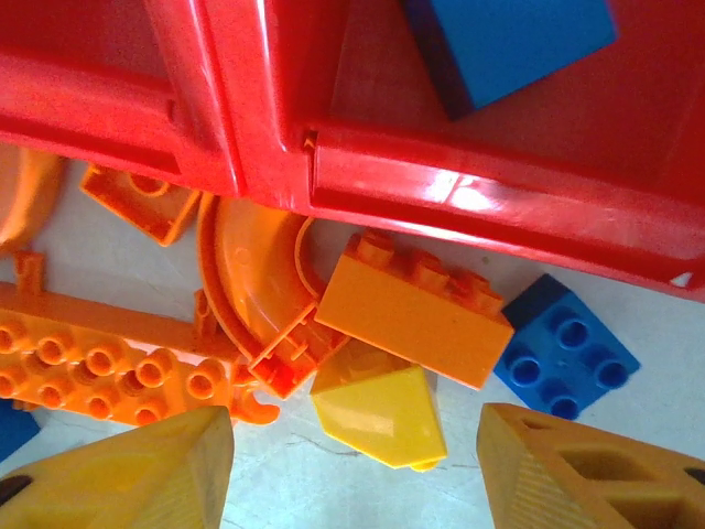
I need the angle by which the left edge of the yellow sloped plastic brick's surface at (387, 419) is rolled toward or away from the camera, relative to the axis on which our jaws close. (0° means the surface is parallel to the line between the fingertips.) away from the camera by 5 degrees
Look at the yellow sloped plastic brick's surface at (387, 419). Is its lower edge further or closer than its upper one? further
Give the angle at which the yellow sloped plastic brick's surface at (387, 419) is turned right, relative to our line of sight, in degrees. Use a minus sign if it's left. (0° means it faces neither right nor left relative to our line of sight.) -1
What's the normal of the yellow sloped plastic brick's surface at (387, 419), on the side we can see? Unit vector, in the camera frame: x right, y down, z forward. [-0.09, 0.23, -0.97]
